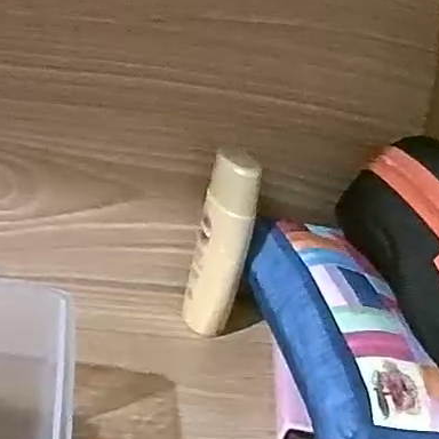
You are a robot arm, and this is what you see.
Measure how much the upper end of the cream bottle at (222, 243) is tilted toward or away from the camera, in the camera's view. toward by 24 degrees
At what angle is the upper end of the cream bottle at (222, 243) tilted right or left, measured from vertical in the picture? right by 12 degrees
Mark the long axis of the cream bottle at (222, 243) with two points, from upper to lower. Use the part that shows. (240, 151) and (200, 334)
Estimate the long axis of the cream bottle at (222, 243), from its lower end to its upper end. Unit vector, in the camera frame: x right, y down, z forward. [0.20, -0.90, -0.38]
